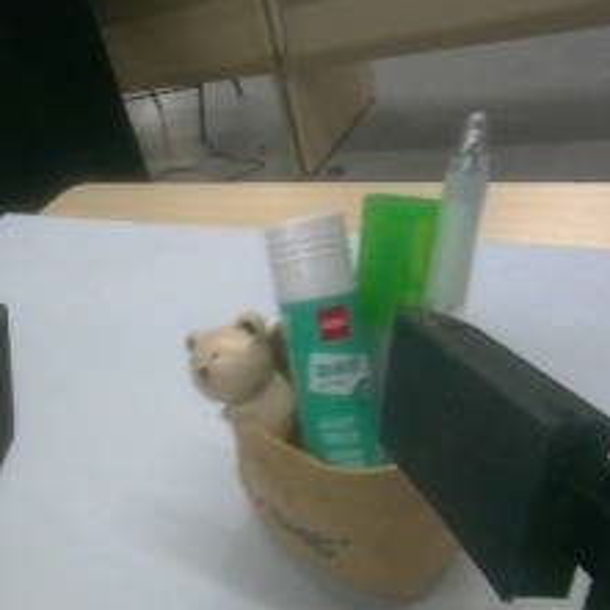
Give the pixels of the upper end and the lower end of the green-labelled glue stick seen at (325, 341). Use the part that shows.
(302, 219) and (349, 468)
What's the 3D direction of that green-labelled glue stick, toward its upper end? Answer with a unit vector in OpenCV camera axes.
(-0.18, -0.98, -0.09)
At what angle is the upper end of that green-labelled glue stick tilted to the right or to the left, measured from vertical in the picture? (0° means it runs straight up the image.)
11 degrees to the left
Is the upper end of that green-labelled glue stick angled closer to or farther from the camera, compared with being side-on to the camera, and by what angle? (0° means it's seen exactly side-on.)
9 degrees closer to the camera
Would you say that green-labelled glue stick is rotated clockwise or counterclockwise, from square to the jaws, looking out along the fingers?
Counterclockwise
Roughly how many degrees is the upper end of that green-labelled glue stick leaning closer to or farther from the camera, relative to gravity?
34 degrees farther from the camera
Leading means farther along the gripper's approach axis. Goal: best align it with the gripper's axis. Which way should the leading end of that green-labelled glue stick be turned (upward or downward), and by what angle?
Turn it 74 degrees downward
